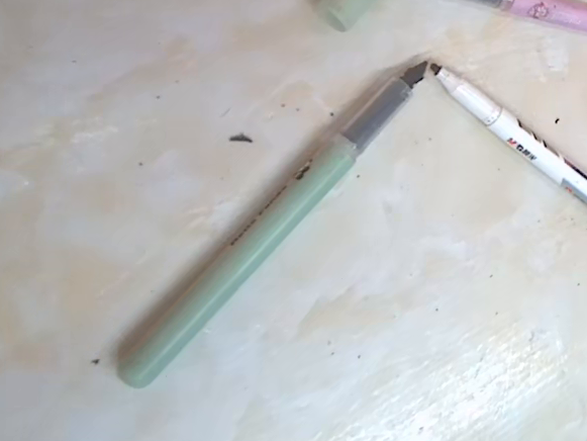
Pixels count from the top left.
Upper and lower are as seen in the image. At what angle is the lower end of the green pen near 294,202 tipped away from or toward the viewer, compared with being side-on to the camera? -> 5 degrees toward
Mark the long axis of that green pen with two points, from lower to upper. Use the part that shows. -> 125,382 and 425,61
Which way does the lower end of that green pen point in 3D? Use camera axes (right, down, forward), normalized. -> (-0.66, 0.75, -0.07)
